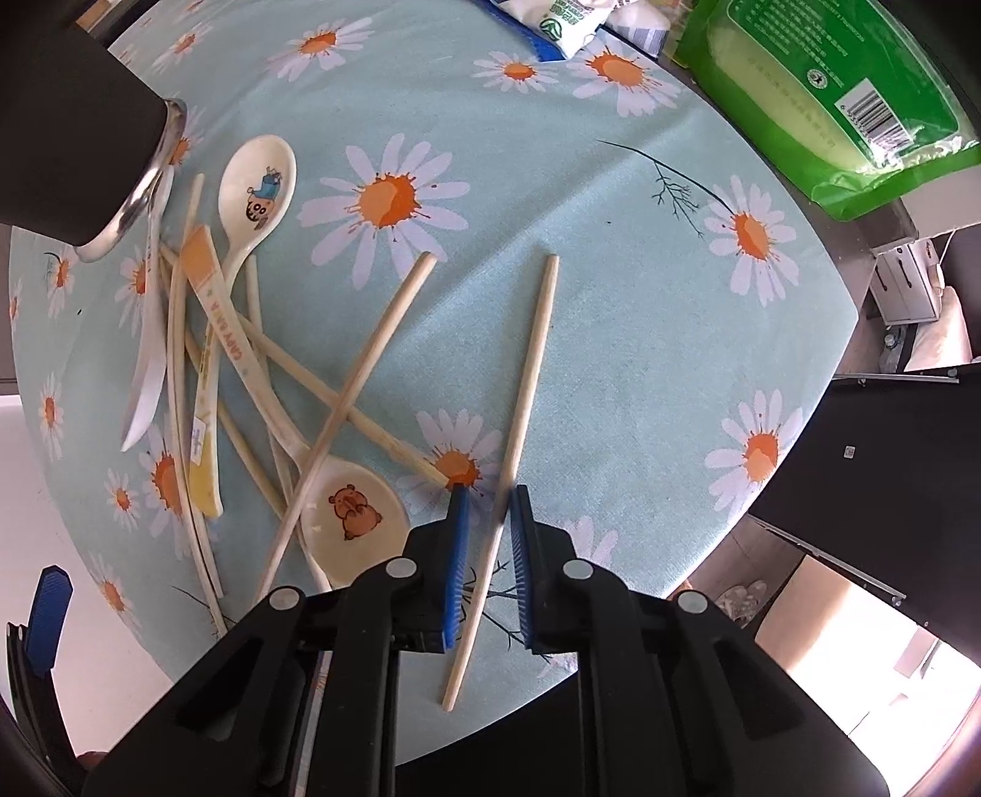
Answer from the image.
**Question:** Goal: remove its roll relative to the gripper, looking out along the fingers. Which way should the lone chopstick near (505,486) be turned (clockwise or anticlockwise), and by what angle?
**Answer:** Turn it anticlockwise by 12 degrees

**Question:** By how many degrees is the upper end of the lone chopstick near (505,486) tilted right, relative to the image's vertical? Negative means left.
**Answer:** 13

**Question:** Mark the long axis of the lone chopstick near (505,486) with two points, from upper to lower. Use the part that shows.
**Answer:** (553,254) and (448,712)

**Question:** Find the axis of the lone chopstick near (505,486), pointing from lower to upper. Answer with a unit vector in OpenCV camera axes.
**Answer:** x=0.21, y=-0.98, z=-0.01

